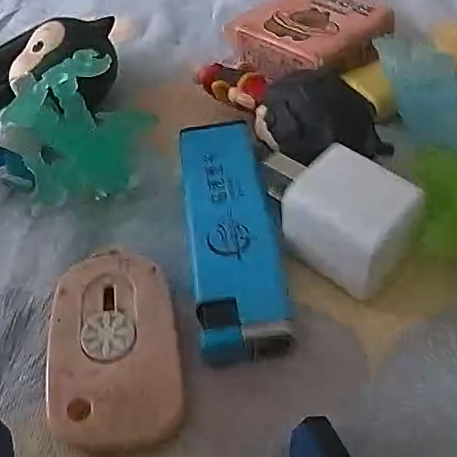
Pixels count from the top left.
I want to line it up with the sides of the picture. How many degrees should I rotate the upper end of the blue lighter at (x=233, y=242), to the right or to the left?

turn it 8 degrees right

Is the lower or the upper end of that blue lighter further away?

upper

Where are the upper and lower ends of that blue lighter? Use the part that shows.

(x=214, y=123) and (x=249, y=362)

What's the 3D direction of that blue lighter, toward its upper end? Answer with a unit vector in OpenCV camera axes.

x=-0.11, y=-0.76, z=0.63

